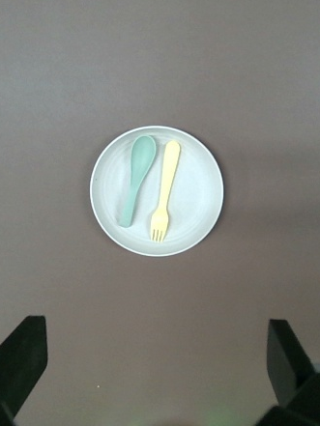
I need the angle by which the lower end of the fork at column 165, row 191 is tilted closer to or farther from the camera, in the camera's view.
10° farther
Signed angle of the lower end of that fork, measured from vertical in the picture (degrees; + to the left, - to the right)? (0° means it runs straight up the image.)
10
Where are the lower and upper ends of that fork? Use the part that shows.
column 156, row 241 and column 174, row 140
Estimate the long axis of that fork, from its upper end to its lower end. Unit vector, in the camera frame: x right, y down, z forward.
x=-0.17, y=0.96, z=0.23
